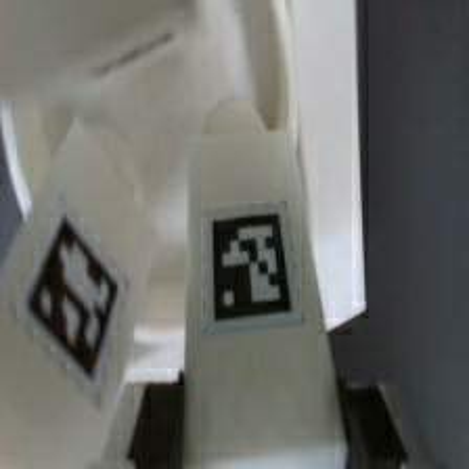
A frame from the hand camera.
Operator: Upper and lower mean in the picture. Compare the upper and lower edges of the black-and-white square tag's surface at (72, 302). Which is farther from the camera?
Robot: Upper.
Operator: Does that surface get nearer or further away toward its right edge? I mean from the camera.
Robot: Further away.
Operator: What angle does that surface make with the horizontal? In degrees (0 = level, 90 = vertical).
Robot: 70°.
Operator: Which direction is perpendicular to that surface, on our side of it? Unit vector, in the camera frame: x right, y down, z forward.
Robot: [0.84, -0.33, -0.43]
